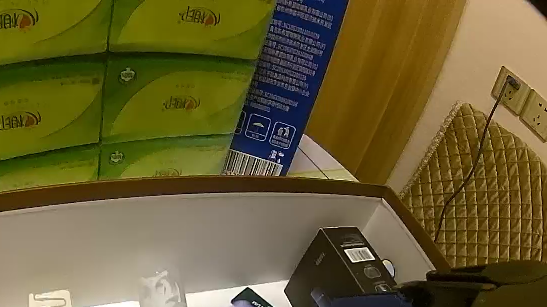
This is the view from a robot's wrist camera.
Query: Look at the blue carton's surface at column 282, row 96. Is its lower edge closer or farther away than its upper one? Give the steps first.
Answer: Normal (right, down, forward): [0.01, 0.47, -0.88]
Result: Farther away
